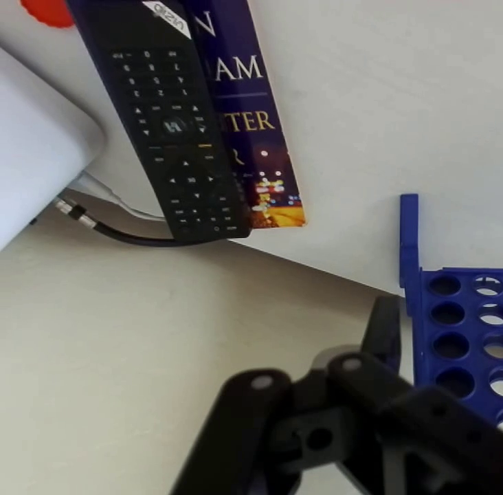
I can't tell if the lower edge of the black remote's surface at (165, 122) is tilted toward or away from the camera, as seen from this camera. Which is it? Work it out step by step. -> Normal (right, down, forward): x=-0.20, y=0.59, z=-0.78
Result: Away
